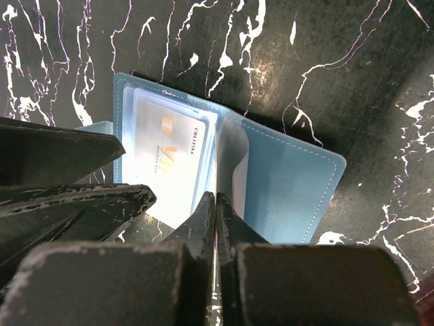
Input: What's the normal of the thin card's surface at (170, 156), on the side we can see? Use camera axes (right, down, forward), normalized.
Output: [-0.46, 0.32, -0.82]
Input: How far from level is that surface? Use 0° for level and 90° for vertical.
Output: 2 deg
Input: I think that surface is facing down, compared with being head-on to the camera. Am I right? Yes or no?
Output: Yes
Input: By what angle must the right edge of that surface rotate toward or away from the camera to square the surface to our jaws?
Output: Turn it 27 deg away from the camera
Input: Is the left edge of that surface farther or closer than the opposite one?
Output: Farther
